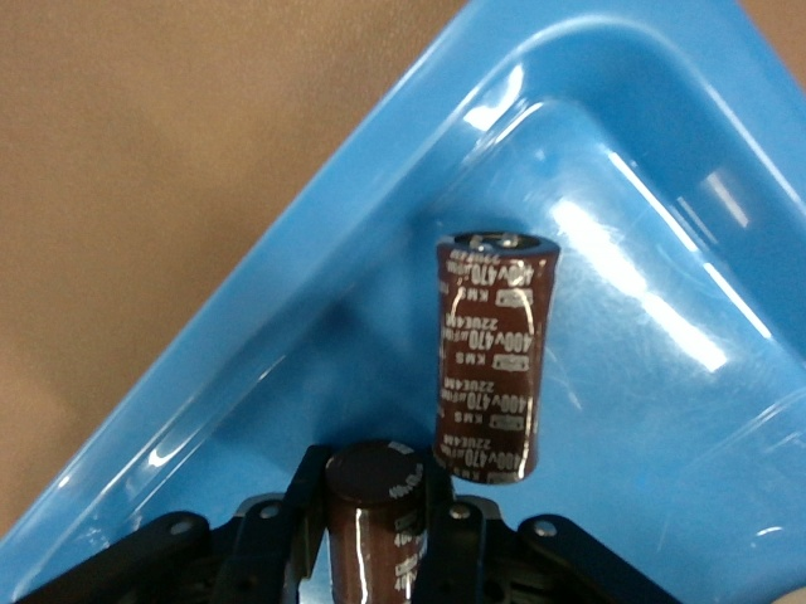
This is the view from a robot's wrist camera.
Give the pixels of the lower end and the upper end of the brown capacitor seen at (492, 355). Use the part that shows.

(483, 482) and (501, 233)

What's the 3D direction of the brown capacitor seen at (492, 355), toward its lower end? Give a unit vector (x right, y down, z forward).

(0.00, 0.94, 0.33)

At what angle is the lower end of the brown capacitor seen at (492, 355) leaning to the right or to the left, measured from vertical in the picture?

To the left by 4 degrees

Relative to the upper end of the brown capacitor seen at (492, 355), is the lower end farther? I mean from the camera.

Yes

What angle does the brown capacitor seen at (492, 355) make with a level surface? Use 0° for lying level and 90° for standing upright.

1 degree

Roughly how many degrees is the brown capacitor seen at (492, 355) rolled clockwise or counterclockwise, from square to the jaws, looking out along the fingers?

Clockwise by 1 degree

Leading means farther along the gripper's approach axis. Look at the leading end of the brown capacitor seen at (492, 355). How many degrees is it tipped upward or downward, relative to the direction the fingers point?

Downward by 75 degrees

